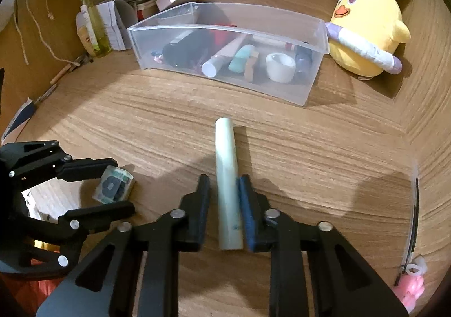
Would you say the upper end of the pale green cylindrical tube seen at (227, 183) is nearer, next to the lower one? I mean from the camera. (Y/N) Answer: N
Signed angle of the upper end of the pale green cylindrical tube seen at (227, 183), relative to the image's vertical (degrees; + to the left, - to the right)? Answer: 3
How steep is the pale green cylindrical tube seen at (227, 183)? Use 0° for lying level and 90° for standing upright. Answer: 1 deg
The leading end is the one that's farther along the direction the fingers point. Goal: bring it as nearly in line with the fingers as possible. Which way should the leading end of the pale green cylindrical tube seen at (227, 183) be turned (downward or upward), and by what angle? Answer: turn it 39 deg downward
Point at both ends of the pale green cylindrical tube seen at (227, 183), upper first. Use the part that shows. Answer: (223, 117) and (230, 249)
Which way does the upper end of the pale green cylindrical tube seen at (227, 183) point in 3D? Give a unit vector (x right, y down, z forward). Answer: [-0.05, -0.87, 0.49]
